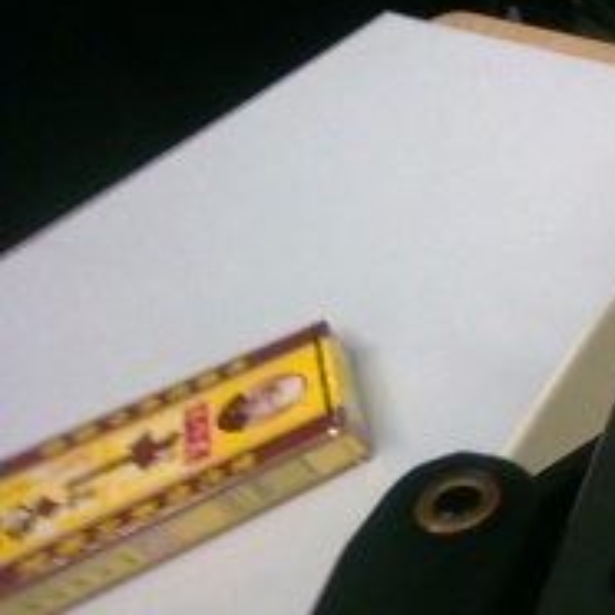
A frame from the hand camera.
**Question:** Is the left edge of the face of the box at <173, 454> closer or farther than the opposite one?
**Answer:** Farther

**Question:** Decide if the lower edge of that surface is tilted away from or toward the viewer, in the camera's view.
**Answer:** Toward

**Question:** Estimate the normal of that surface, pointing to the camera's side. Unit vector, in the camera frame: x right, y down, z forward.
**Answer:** [-0.44, -0.62, -0.65]

